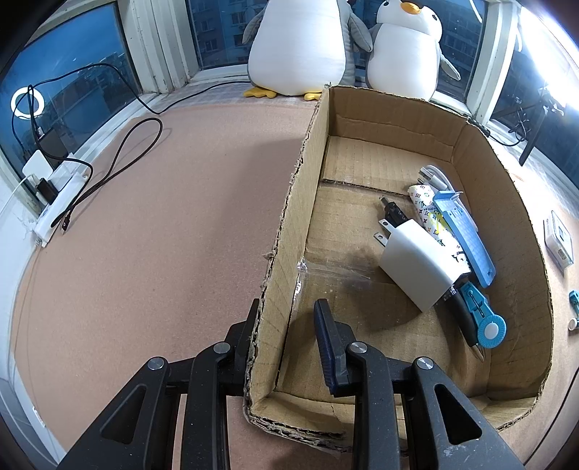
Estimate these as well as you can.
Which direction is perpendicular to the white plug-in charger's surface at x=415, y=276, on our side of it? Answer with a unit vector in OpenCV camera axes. [-0.83, 0.43, -0.35]
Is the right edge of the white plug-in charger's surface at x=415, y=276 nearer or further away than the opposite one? nearer
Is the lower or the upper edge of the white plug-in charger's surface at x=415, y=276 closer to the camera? upper
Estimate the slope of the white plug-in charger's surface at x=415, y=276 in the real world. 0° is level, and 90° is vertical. 83 degrees
